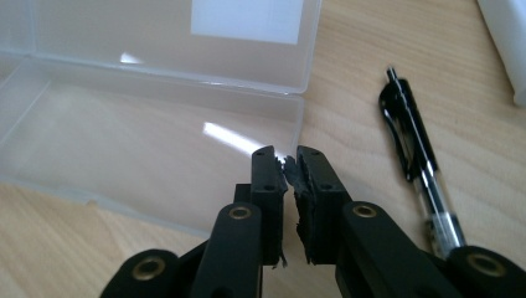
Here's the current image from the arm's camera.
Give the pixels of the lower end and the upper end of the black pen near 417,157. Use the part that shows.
454,256 and 384,69
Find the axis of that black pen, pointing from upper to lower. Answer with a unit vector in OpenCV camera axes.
(0.14, 0.92, -0.37)
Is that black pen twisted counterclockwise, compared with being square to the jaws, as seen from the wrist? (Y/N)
Y
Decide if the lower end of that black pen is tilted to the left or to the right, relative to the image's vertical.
right
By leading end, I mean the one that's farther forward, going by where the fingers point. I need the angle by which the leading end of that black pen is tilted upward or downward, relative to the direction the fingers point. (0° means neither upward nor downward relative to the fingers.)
50° up
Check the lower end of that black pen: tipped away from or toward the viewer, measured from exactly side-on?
toward
